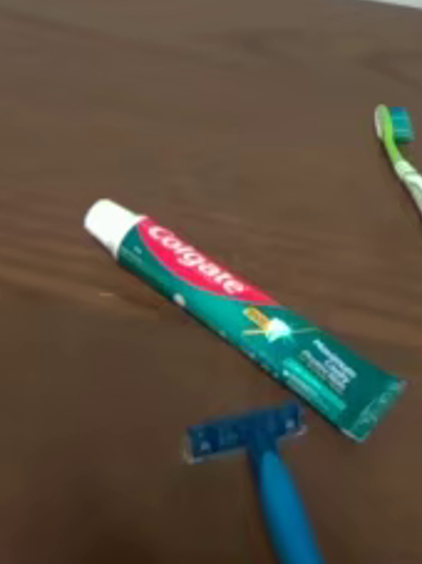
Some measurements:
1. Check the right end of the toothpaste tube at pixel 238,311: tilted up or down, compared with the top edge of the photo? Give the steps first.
Ends: right 387,414; left 91,209
Result: Down
